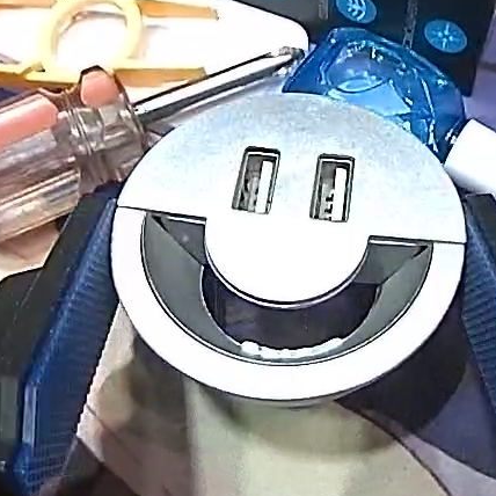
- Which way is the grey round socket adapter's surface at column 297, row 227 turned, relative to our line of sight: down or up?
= Up.
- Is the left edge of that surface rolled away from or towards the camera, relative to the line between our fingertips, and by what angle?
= Away from the camera by 3°.
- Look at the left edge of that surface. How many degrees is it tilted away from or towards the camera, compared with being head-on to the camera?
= Away from the camera by 2°.
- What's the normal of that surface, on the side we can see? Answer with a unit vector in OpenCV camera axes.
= [-0.09, -0.49, -0.87]
